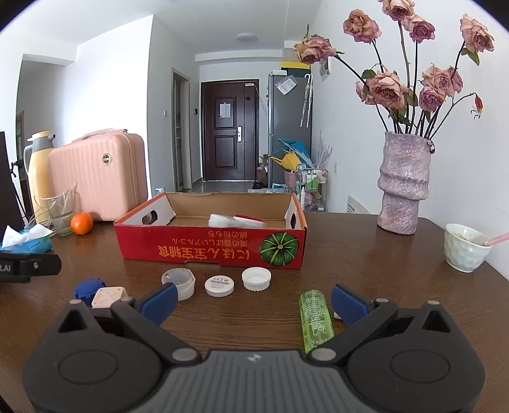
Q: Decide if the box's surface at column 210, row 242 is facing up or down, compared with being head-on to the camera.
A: down
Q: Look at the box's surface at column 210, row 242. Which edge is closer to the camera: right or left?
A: right
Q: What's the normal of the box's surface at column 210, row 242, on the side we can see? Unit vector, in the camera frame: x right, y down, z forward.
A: x=-0.07, y=0.34, z=-0.94
